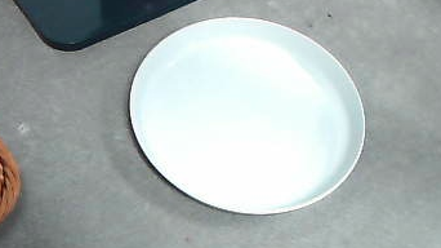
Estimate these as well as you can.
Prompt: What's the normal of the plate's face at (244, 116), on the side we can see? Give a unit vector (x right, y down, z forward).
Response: x=0.13, y=-0.54, z=-0.83

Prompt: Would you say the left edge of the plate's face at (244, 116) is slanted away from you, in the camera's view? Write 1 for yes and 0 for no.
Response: 0

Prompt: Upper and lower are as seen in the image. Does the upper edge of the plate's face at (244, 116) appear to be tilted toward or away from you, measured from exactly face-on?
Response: away from me

